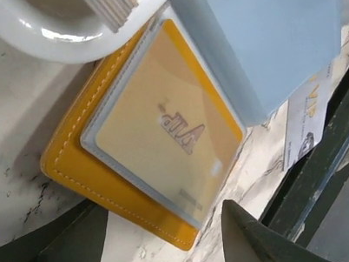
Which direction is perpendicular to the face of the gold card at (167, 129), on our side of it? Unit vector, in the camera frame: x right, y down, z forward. [0.74, 0.20, -0.65]
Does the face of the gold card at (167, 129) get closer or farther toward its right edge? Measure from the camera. Farther.
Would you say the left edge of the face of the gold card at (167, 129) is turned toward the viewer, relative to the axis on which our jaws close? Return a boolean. True
